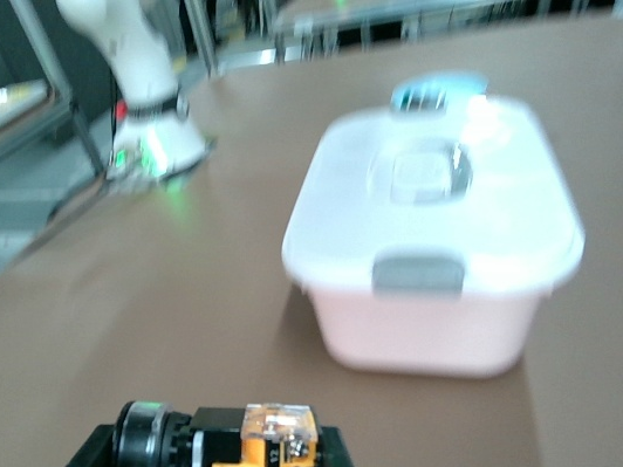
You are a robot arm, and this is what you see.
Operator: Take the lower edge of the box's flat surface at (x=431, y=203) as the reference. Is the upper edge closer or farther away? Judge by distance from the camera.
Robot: Farther away
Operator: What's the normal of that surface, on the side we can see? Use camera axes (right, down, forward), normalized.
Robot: (-0.14, -0.79, -0.59)
